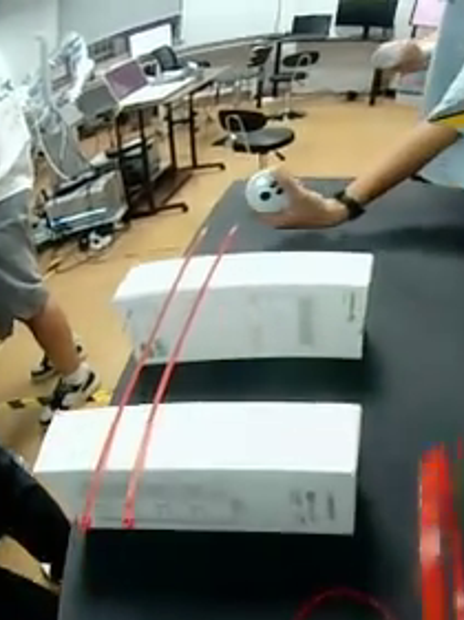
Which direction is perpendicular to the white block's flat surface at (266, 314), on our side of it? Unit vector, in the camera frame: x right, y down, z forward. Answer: (-0.21, 0.63, -0.75)
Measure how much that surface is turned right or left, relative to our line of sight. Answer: Left by 13 deg
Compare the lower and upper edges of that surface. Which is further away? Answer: The lower edge
